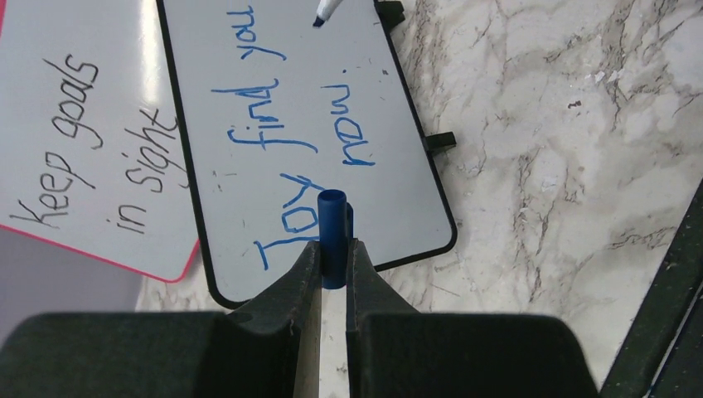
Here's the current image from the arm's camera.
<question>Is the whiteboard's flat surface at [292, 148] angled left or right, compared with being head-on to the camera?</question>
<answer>right</answer>
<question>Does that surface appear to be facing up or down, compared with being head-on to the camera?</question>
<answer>up</answer>
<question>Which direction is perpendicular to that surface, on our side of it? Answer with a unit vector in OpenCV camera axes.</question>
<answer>x=0.30, y=-0.30, z=-0.90</answer>
